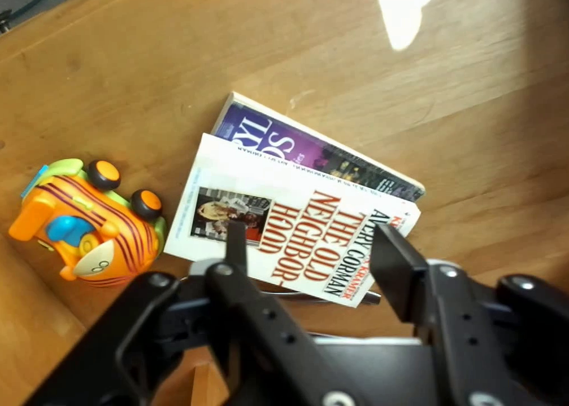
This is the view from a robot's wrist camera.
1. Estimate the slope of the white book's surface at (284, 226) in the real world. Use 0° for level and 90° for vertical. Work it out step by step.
Normal (right, down, forward): x=0.07, y=0.49, z=-0.87
Up: x=0.07, y=0.51, z=-0.86
Result: 1 degree
